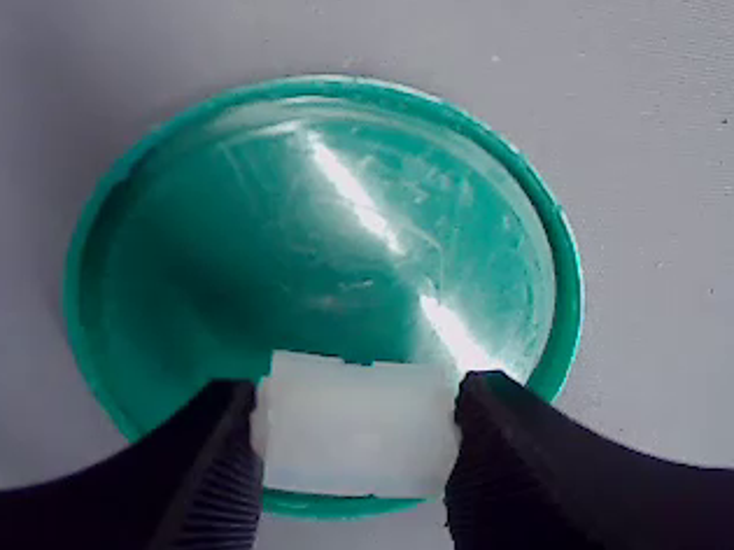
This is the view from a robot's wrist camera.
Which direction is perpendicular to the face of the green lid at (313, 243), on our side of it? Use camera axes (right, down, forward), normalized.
[0.12, 0.28, -0.95]
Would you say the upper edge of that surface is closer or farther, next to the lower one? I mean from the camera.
closer
